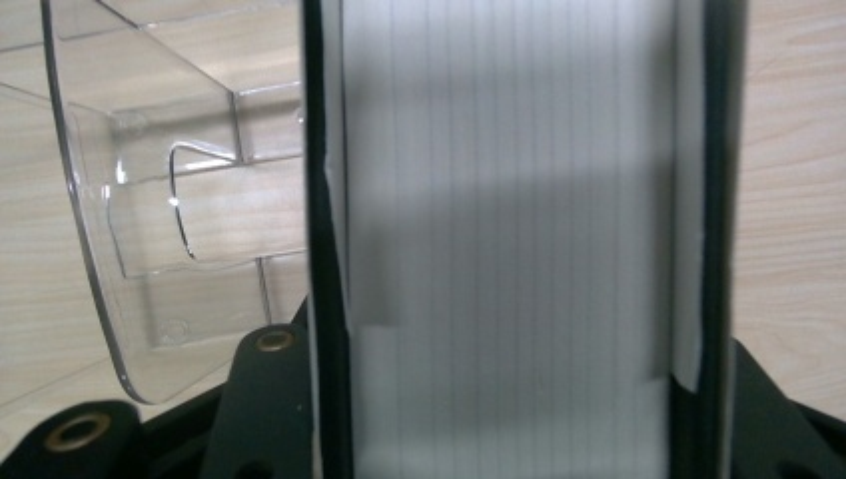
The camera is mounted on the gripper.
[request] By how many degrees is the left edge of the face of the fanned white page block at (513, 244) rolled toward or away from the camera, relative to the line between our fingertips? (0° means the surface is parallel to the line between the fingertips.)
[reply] 2° away from the camera
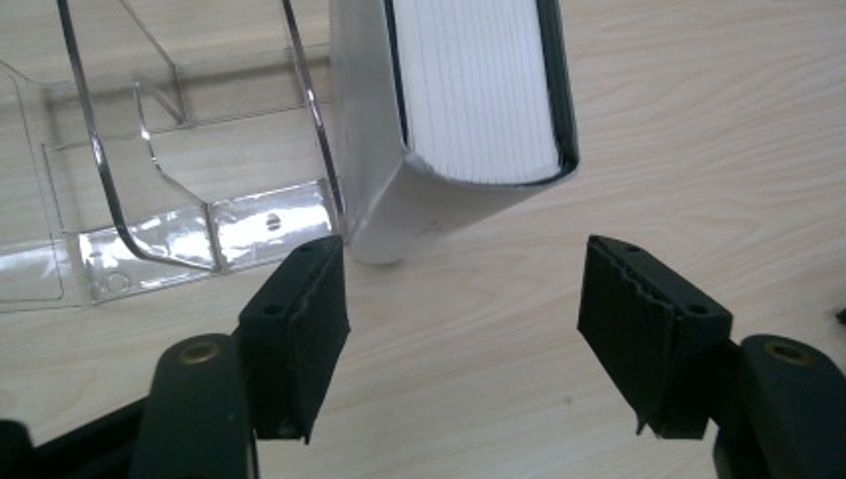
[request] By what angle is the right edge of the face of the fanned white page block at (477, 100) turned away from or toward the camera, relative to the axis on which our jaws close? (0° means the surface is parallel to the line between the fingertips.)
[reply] 12° away from the camera
